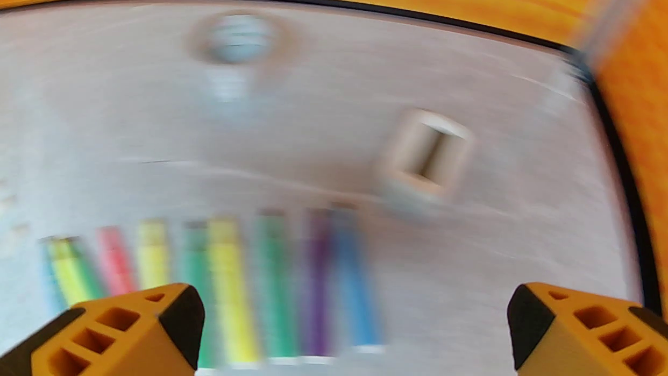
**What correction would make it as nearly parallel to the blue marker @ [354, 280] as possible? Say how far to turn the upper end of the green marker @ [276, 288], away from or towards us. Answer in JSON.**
{"turn": "towards", "degrees": 1}

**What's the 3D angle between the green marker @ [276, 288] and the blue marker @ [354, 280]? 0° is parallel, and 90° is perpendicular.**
2 degrees

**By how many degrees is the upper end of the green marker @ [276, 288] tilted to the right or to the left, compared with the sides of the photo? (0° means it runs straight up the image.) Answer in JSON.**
{"direction": "left", "degrees": 4}

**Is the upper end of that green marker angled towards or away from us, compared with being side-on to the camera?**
away

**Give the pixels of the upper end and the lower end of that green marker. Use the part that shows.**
[272, 210] and [283, 364]

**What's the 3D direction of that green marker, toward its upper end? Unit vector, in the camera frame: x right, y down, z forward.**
x=-0.11, y=-0.85, z=0.51

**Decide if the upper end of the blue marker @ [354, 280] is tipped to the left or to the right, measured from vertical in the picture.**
left

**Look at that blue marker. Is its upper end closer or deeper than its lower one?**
deeper

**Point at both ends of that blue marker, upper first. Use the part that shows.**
[341, 203] and [368, 354]

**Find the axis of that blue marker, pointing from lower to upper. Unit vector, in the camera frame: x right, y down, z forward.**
x=-0.14, y=-0.86, z=0.48

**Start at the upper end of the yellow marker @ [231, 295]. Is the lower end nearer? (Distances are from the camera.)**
yes

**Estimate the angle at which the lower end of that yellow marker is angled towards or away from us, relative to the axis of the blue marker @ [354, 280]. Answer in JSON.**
{"direction": "towards", "degrees": 1}

